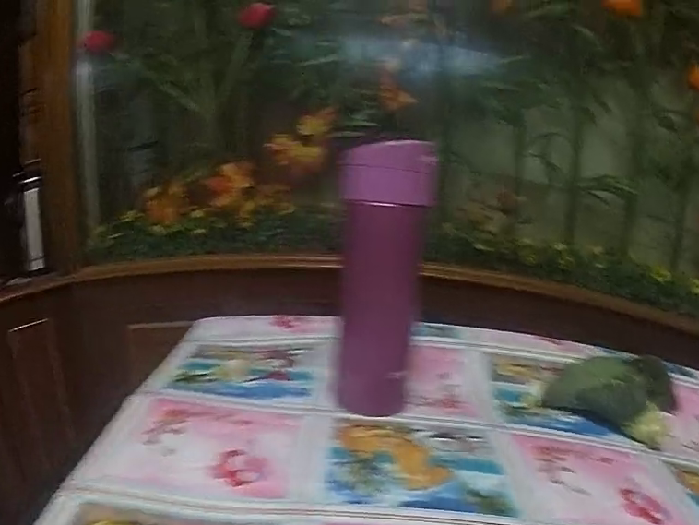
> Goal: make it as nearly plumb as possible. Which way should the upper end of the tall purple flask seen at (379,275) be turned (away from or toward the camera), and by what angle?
turn it 1° away from the camera
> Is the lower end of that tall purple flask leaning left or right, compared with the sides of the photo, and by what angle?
4° left
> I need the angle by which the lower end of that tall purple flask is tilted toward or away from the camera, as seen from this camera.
12° away
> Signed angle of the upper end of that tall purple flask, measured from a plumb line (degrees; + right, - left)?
0
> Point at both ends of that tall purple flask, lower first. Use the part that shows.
(368,416) and (388,137)
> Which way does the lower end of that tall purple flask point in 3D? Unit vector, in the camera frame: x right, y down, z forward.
[-0.05, 0.98, 0.18]
